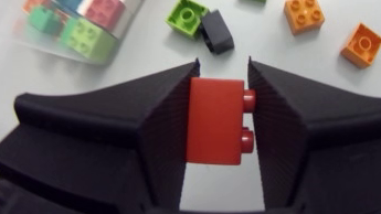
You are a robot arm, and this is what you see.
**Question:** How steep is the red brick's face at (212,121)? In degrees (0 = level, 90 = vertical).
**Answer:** 4 deg.

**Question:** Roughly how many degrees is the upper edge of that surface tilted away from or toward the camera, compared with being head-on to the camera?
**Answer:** 4 deg toward.

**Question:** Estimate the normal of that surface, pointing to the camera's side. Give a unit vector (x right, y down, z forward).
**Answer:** x=-0.18, y=0.00, z=-0.98

